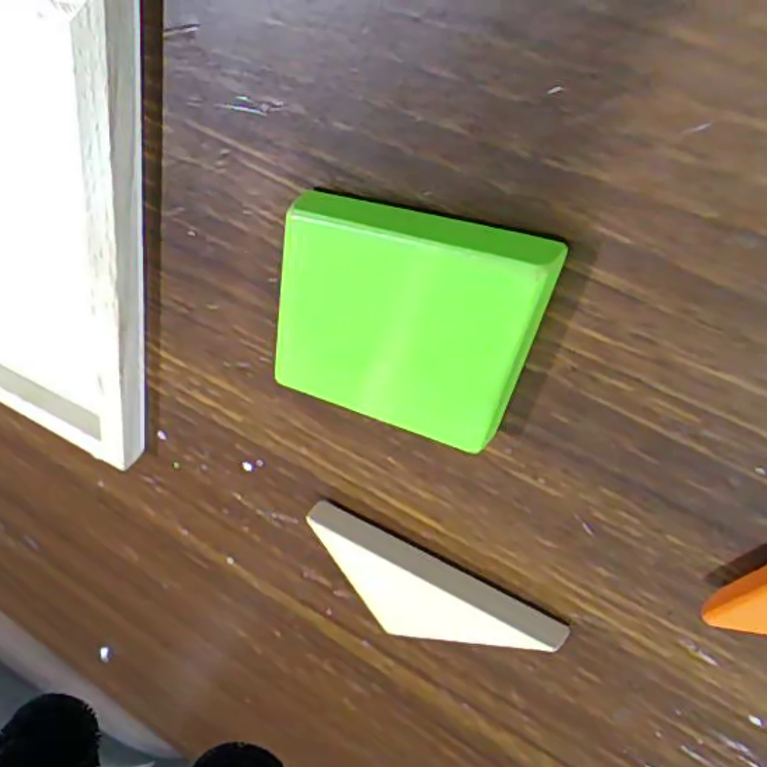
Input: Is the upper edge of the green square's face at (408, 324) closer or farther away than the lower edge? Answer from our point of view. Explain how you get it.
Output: Normal (right, down, forward): x=-0.44, y=0.59, z=-0.68
Result: Closer.
